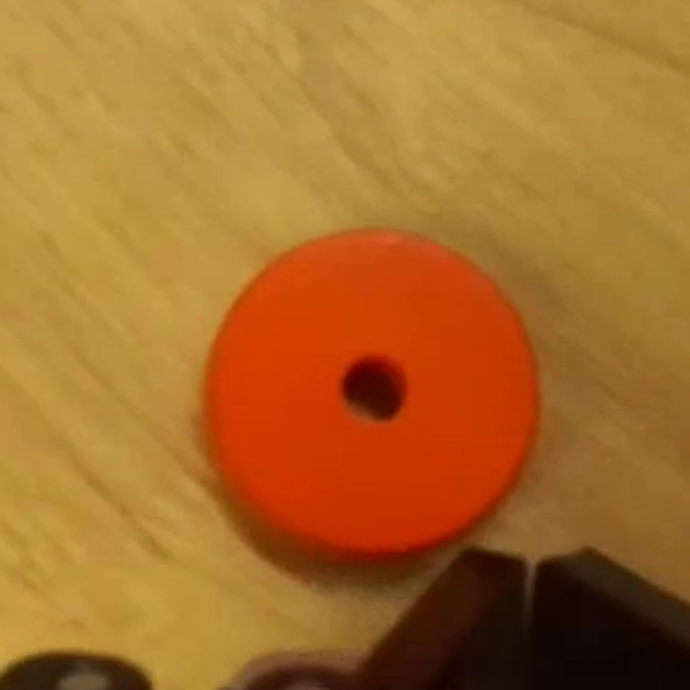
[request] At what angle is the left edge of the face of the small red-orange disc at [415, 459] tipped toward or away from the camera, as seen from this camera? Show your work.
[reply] Normal (right, down, forward): x=0.10, y=-0.14, z=-0.99
Result: 9 degrees toward the camera
